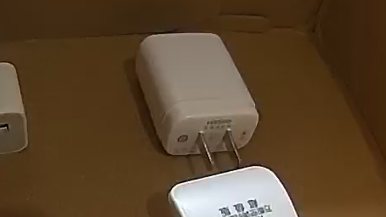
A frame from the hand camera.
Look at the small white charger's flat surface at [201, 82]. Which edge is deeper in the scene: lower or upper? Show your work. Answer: Normal (right, down, forward): [0.24, -0.62, -0.74]
Result: Upper
